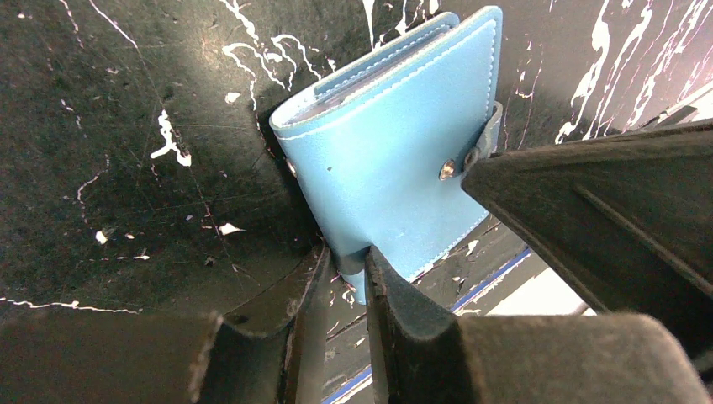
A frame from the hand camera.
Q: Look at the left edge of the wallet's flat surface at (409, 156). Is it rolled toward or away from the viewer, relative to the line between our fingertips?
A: Toward the viewer.
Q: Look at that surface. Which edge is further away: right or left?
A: The right edge.
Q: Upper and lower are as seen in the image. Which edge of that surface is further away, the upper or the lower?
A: The lower edge.
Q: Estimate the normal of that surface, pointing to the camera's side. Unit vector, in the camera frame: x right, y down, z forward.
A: (0.55, 0.53, -0.64)
